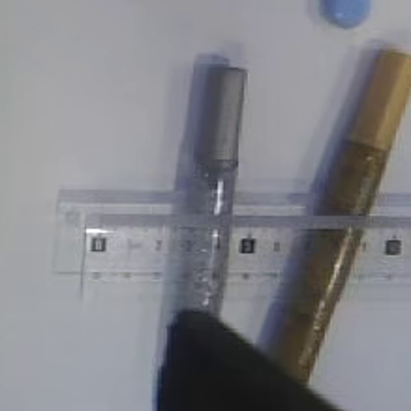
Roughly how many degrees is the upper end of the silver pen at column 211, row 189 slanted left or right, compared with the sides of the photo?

right by 7°

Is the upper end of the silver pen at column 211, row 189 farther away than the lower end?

no

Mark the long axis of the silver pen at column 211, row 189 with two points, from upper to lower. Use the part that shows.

column 226, row 66 and column 197, row 314

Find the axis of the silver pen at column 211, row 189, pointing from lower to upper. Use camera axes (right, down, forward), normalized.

x=0.12, y=-0.97, z=-0.21

